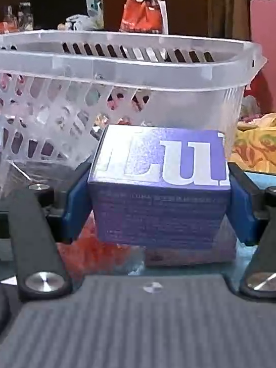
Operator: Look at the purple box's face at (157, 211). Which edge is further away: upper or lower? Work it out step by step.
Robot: Normal (right, down, forward): (-0.14, 0.66, -0.74)
Result: Lower.
